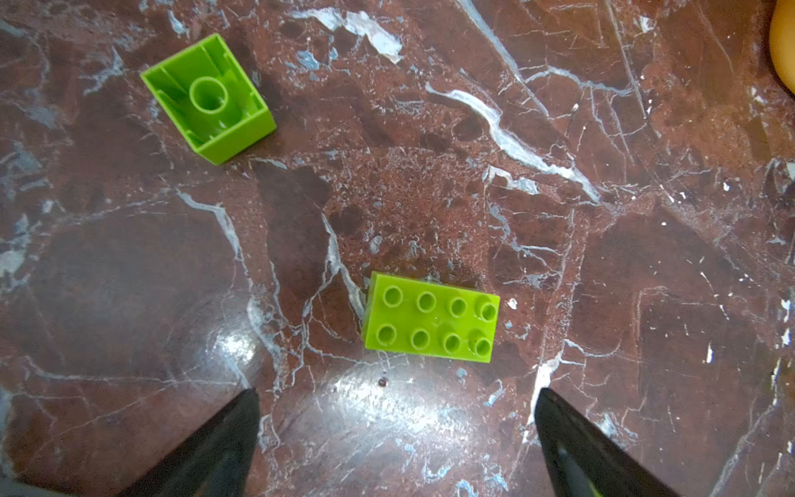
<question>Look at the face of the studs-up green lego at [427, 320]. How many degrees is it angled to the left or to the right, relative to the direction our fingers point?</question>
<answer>Right by 15 degrees.</answer>
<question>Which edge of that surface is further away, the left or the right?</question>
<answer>Right.</answer>
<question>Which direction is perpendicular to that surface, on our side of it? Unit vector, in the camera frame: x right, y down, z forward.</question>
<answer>[0.25, 0.00, -0.97]</answer>
